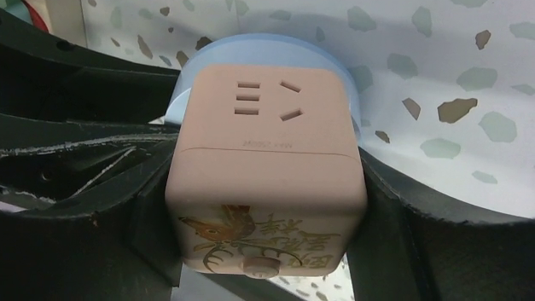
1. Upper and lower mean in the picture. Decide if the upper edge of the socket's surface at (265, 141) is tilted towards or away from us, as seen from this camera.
Away
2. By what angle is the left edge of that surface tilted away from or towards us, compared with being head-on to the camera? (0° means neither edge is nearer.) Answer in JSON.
{"direction": "towards", "degrees": 4}
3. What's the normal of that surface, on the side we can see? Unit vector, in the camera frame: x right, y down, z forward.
[0.06, -0.58, -0.81]
